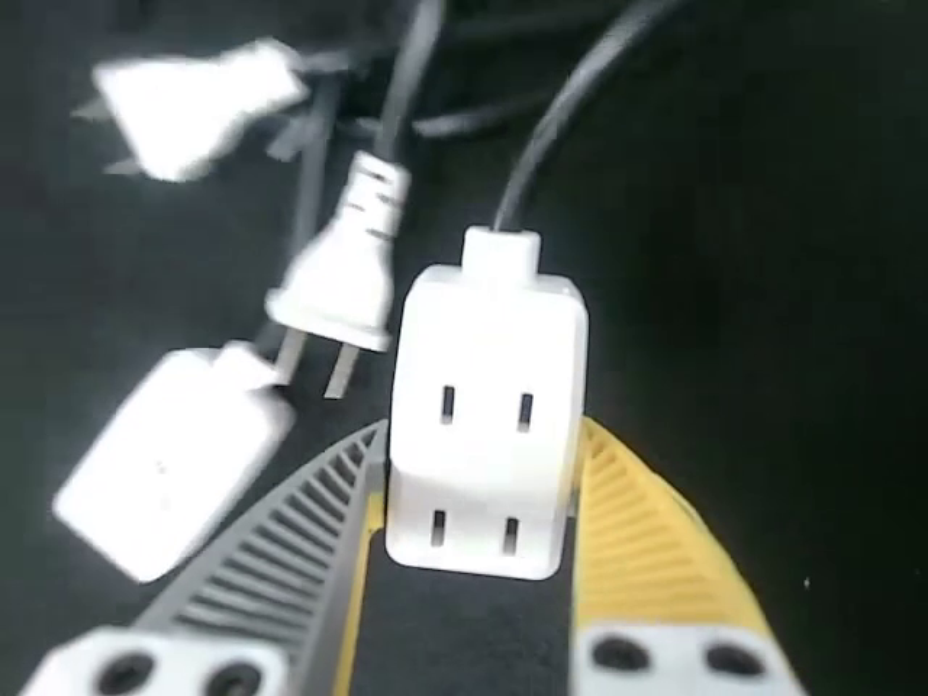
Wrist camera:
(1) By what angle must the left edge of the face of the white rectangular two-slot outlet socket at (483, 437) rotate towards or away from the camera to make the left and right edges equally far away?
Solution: Turn it 6° towards the camera.
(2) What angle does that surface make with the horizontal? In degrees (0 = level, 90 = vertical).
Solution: 1°.
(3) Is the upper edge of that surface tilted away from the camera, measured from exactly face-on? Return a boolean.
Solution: False
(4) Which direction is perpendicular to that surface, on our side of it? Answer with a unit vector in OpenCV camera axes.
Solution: [-0.13, 0.17, -0.98]
